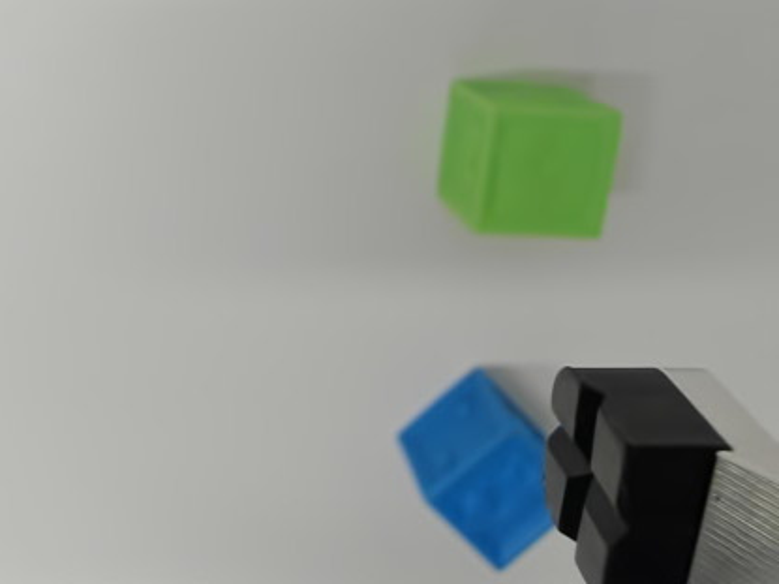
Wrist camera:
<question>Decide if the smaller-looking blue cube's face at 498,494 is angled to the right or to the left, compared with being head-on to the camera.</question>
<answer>Right.</answer>
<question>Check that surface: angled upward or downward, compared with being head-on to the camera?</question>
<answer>Down.</answer>
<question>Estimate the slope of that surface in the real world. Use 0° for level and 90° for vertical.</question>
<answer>1 deg.</answer>
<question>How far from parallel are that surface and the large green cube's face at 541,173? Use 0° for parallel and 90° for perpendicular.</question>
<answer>1 deg.</answer>
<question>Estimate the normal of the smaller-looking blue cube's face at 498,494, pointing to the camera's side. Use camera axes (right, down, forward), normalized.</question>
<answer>[0.21, 0.39, -0.90]</answer>
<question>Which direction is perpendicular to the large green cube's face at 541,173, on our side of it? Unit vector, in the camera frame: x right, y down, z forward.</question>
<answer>[0.23, 0.38, -0.90]</answer>
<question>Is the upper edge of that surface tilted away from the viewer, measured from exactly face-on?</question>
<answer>No.</answer>
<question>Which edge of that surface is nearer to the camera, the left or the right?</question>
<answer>Left.</answer>
